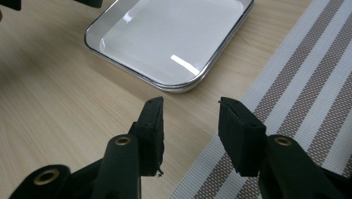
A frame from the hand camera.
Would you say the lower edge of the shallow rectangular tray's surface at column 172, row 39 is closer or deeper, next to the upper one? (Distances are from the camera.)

closer

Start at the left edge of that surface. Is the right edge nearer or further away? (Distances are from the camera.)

nearer

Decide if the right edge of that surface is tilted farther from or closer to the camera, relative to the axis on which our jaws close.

closer

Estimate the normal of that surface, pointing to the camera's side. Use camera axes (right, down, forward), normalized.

x=-0.19, y=-0.44, z=-0.88

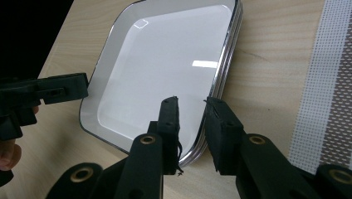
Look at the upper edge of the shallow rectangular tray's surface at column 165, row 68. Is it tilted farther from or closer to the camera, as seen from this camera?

farther

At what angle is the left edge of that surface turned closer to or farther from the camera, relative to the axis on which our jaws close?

farther by 32 degrees

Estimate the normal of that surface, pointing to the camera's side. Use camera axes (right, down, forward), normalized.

x=-0.53, y=-0.28, z=-0.80

